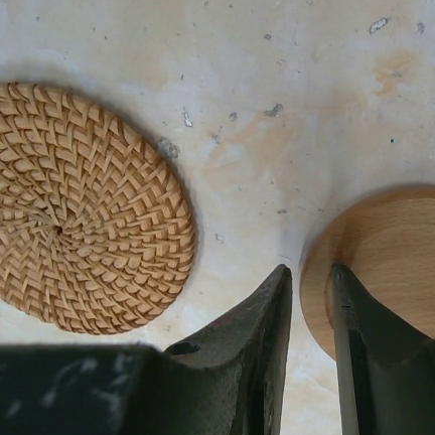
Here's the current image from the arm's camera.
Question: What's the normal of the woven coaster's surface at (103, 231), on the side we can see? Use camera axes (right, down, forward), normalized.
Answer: [-0.32, 0.42, -0.85]

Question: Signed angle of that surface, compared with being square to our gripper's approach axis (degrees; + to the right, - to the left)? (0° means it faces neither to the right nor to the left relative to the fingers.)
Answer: -6

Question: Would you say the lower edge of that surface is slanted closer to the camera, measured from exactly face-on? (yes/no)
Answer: No.

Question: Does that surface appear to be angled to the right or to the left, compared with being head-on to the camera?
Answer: Left.

